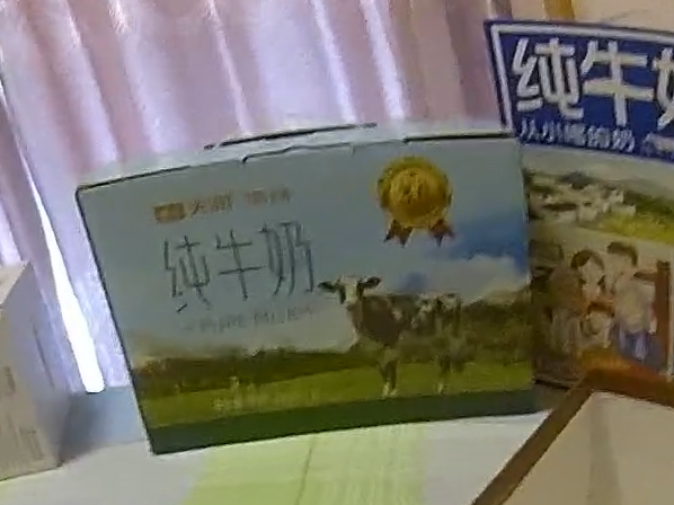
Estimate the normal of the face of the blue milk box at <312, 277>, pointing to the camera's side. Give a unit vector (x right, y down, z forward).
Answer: x=0.10, y=0.24, z=-0.97
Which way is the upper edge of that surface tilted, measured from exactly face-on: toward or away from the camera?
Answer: toward
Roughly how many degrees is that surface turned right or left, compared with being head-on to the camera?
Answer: right by 4 degrees
